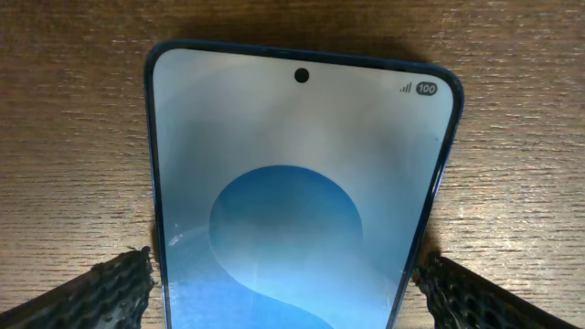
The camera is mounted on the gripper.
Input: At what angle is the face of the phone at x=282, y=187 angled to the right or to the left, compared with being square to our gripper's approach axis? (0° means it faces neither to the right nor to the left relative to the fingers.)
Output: Left by 3 deg
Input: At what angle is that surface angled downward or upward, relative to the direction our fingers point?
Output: Up by 5 deg
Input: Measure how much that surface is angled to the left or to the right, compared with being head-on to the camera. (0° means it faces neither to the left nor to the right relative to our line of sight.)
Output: Left by 6 deg
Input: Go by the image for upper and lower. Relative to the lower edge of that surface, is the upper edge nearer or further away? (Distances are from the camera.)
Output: Nearer
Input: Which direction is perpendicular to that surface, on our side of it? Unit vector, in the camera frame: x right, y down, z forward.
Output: [-0.06, 0.35, -0.93]
